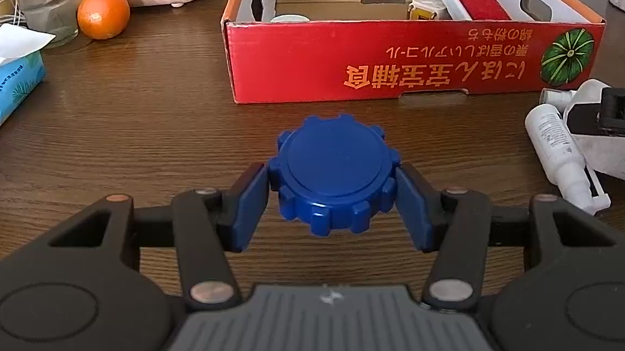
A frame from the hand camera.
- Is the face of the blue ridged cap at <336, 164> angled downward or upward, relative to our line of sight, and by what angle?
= 41 degrees upward
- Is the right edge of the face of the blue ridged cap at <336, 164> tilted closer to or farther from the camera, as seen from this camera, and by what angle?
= 4 degrees closer to the camera
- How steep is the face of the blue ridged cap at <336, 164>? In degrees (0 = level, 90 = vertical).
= 7 degrees
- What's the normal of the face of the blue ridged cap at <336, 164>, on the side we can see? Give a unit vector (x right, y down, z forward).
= (-0.10, -0.64, -0.76)
